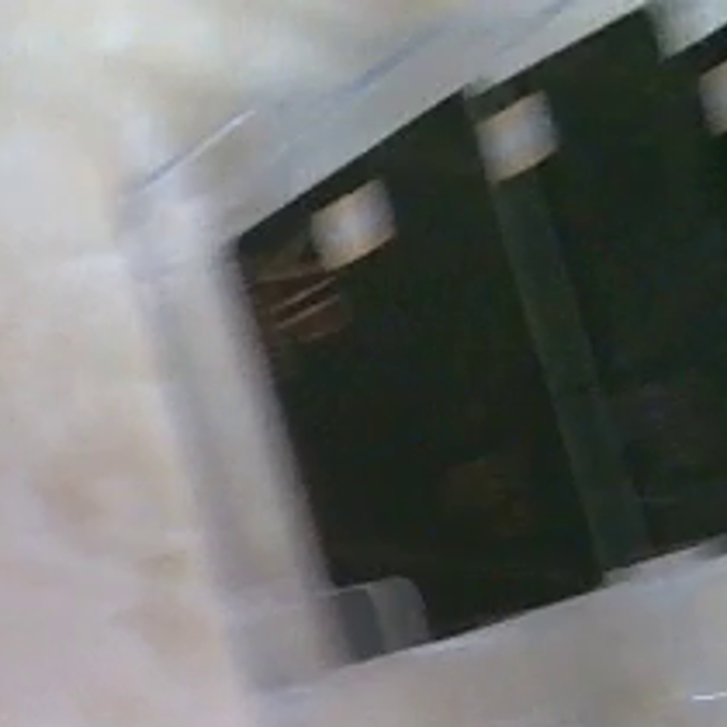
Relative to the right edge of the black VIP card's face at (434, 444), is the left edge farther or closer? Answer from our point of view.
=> Farther.
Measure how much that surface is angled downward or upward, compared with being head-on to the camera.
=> 0 deg.
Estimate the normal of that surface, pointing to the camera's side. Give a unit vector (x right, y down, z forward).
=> x=-0.39, y=-0.04, z=-0.92
